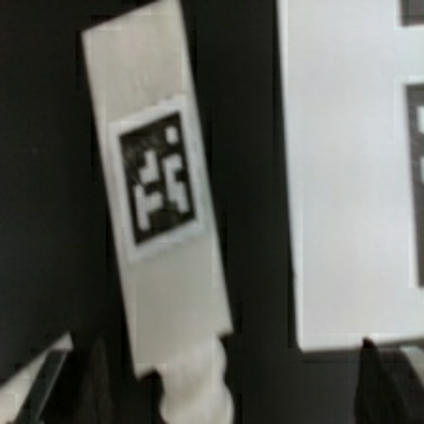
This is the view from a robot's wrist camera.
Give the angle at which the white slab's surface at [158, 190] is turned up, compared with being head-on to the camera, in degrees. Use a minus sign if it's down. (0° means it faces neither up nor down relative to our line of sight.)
5

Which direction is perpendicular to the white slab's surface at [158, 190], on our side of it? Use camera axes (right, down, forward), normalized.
(0.05, -0.05, -1.00)

